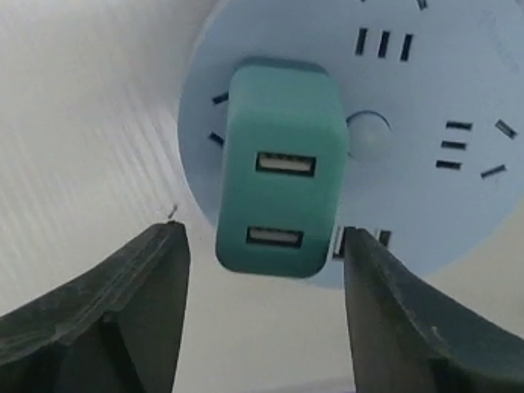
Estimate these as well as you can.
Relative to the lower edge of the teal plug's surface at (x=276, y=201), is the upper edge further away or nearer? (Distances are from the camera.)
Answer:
nearer
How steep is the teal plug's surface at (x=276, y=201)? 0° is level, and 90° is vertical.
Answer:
5°
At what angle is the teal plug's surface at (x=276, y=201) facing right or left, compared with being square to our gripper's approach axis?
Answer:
0°
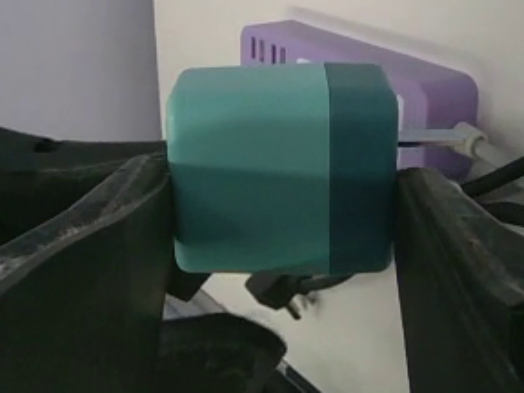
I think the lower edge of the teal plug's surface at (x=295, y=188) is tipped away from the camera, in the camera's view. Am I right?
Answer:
yep
